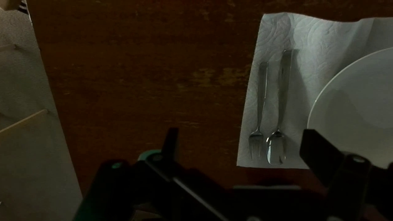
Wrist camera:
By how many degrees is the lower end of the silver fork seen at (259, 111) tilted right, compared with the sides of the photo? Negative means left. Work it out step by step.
Ends: lower (254, 159); upper (265, 62)
Result: -7
